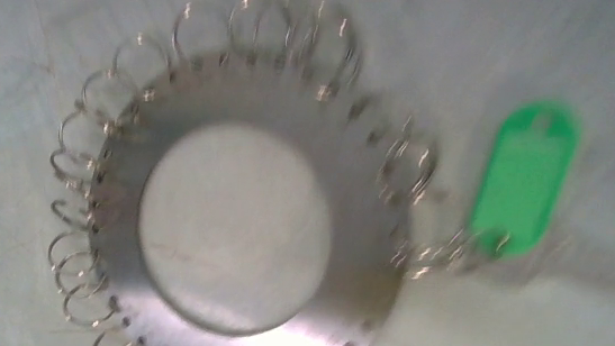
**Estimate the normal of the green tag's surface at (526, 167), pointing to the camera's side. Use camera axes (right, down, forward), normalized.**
[-0.26, -0.11, -0.96]

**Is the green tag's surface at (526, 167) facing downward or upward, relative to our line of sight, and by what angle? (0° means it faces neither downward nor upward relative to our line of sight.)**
Upward by 6°

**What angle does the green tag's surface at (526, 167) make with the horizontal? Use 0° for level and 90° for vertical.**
3°

